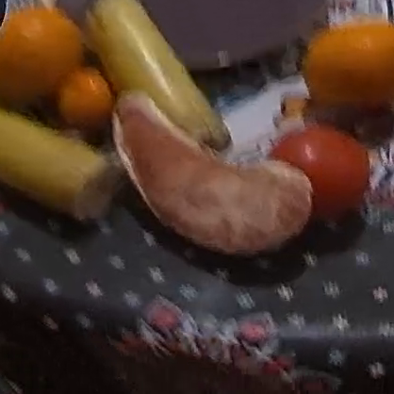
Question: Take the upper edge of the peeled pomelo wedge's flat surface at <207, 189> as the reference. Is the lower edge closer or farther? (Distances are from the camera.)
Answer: closer

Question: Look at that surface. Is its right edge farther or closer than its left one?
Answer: closer

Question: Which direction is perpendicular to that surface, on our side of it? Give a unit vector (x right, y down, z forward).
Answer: x=-0.39, y=-0.15, z=-0.91

